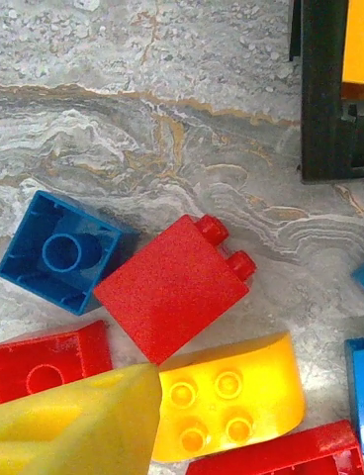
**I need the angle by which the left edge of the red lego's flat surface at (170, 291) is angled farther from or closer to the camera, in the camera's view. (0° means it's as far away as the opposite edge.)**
farther from the camera by 15 deg

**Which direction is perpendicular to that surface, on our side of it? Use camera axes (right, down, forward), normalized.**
[-0.23, 0.01, -0.97]

